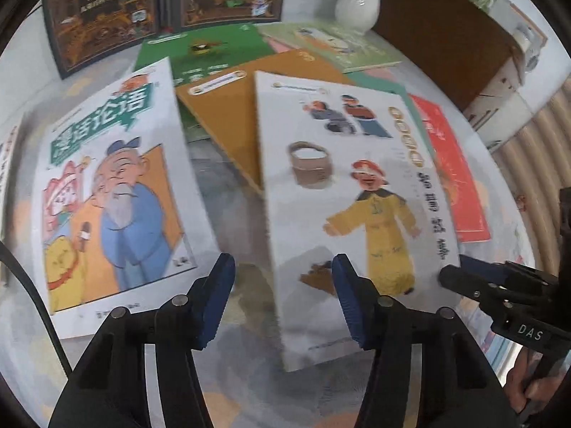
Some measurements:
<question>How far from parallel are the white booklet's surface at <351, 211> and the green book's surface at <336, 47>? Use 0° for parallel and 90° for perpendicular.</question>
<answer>7 deg</answer>
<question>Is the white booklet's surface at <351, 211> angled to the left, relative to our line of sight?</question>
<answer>no</answer>
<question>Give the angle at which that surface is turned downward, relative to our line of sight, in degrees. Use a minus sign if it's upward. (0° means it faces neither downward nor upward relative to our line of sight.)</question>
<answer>-22</answer>
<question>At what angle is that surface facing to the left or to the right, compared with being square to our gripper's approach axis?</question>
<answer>to the right by 13 deg</answer>
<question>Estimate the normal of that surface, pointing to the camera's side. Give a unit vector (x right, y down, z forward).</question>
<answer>(0.21, -0.32, -0.92)</answer>
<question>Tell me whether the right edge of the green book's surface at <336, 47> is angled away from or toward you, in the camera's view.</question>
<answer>away from me</answer>
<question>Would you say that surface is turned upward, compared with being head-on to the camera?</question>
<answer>yes</answer>
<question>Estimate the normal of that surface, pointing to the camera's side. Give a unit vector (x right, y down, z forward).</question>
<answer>(0.19, -0.44, -0.88)</answer>
